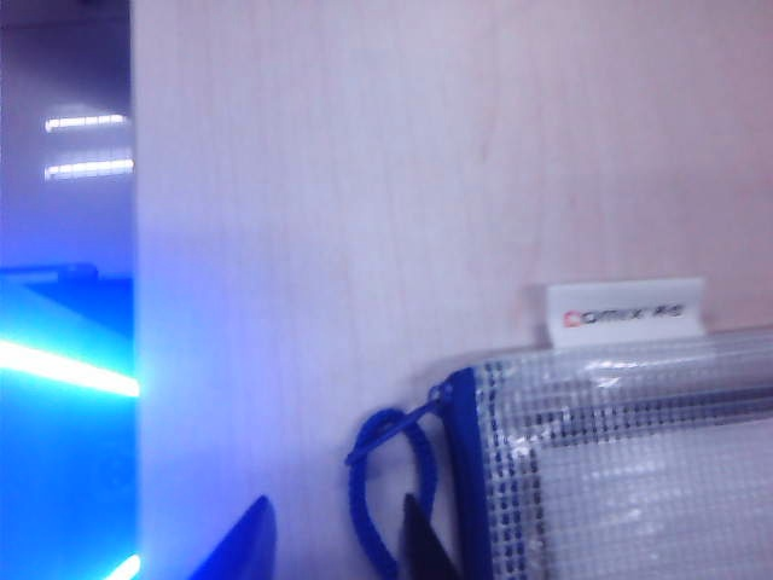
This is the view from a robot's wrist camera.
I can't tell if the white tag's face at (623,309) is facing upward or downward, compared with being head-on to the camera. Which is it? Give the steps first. Normal (right, down, forward): x=0.01, y=-0.18, z=-0.98
Result: Upward.
